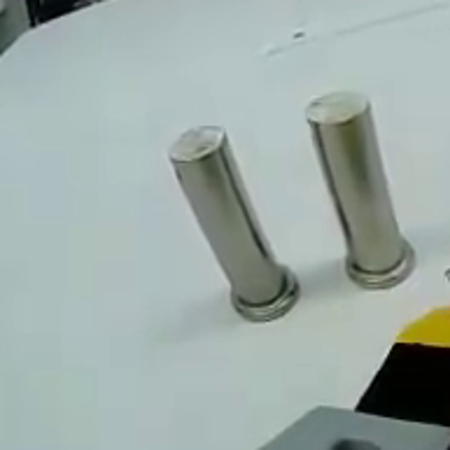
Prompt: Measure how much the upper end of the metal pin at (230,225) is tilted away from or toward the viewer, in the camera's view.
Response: Toward by 36°

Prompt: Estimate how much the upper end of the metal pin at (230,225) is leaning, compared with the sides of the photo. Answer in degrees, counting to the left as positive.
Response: 26

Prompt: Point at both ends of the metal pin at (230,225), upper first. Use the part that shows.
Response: (189,130) and (279,316)

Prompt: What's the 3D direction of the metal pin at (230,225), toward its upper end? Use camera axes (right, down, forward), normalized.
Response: x=-0.36, y=-0.75, z=-0.56

